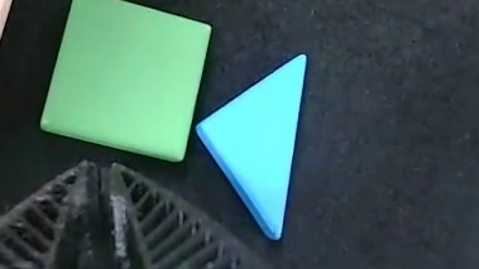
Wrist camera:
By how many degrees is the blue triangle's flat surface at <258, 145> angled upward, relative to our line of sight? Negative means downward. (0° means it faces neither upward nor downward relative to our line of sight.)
5
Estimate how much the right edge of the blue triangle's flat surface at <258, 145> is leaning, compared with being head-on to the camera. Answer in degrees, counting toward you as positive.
-18
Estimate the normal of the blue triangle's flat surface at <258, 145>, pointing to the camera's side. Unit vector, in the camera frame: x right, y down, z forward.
x=0.28, y=-0.10, z=-0.95
